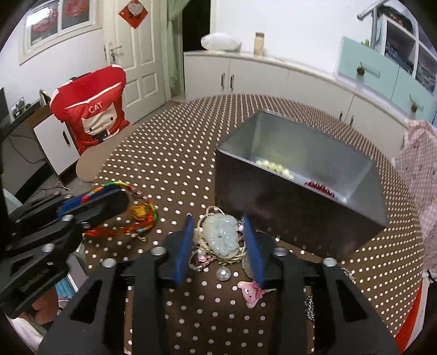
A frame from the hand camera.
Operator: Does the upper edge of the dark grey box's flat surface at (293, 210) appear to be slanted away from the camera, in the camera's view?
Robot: nope
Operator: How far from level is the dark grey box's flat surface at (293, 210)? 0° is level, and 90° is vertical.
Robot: 89°
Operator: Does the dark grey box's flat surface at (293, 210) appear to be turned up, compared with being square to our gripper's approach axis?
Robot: nope
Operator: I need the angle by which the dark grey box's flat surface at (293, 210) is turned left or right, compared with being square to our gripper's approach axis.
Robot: left by 37°
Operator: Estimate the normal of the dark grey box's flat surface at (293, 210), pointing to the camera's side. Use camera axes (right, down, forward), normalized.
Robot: x=-0.55, y=0.58, z=-0.60
